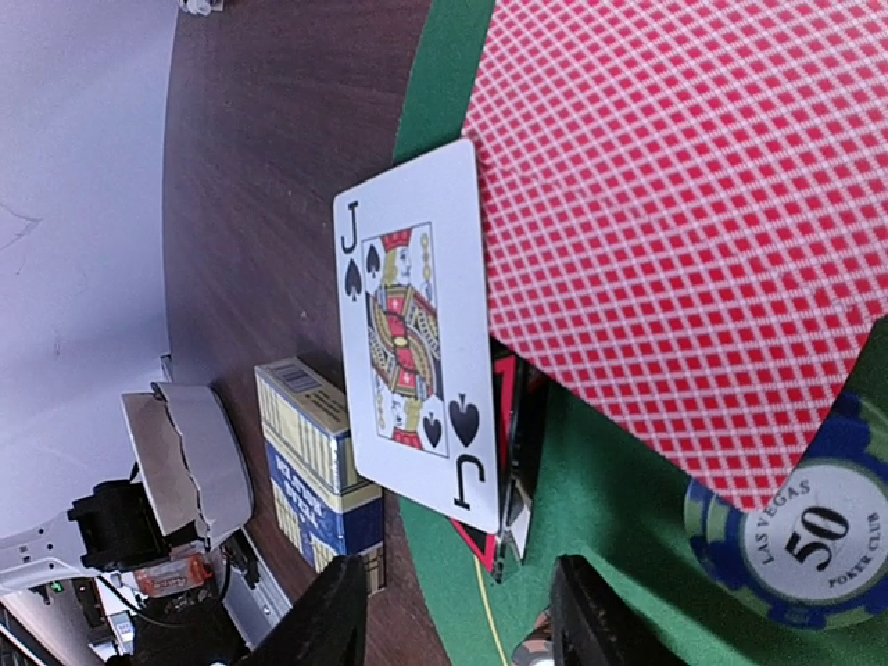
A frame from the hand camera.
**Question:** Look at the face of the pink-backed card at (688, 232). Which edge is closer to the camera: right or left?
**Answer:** right

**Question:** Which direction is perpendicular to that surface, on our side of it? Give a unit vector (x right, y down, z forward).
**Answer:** [-0.73, 0.06, -0.68]

